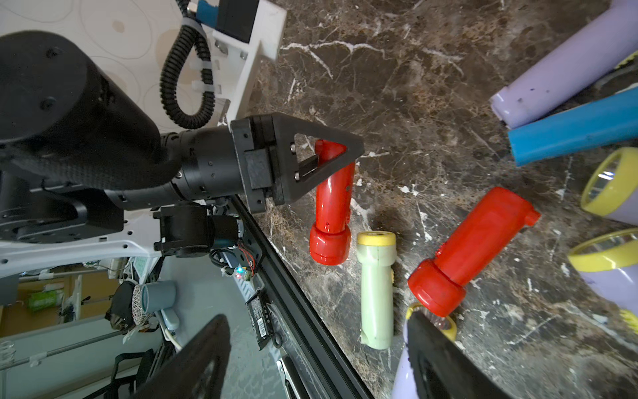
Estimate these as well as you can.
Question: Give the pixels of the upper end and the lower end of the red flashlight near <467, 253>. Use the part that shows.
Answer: <520, 197> and <420, 302>

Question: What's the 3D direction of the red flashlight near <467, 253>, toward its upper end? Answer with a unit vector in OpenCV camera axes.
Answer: (0.55, -0.79, -0.28)

